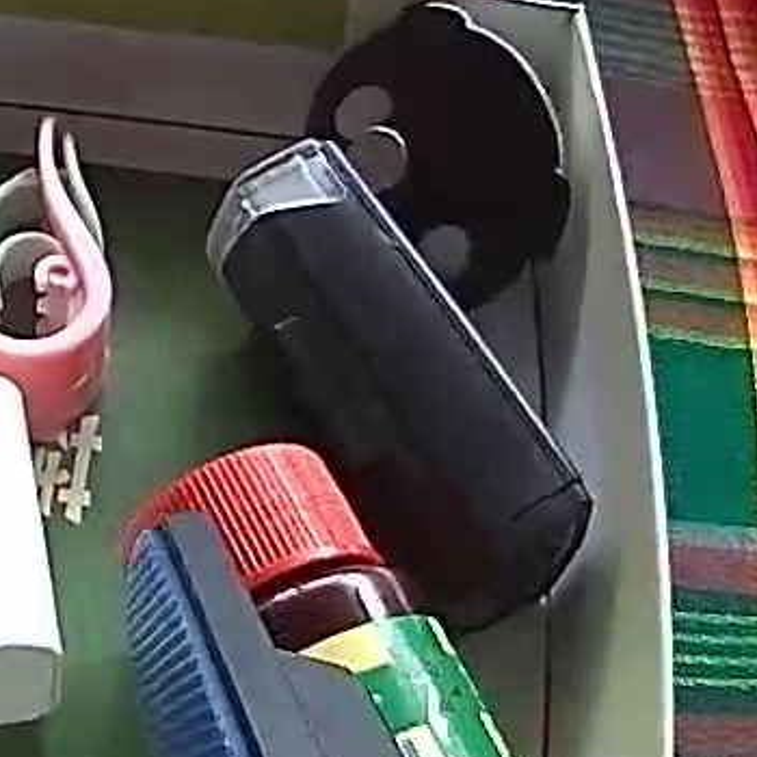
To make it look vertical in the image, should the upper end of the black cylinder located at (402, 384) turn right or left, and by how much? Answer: turn it 33 deg right
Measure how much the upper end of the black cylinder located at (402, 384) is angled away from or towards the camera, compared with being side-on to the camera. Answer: 25 deg away
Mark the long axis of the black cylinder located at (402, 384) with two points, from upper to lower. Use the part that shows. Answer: (255, 164) and (541, 608)
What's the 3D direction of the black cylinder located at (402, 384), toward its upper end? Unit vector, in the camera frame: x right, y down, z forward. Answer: x=-0.50, y=-0.75, z=0.43
